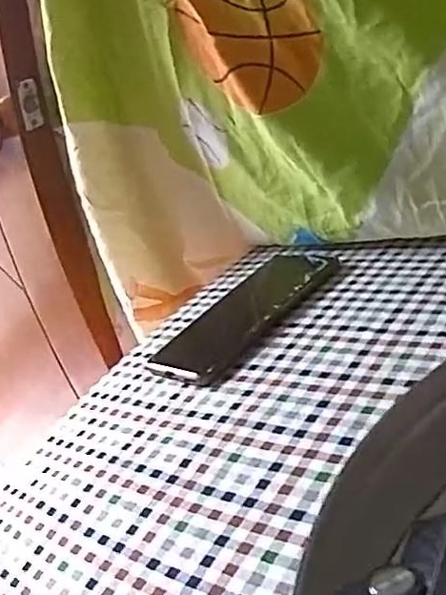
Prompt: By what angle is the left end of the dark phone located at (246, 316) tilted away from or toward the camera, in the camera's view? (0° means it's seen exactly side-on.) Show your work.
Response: Ends: left (162, 386); right (334, 249)
Axis, right to left (right, down, forward): x=-0.72, y=0.50, z=-0.47
Result: toward by 30 degrees

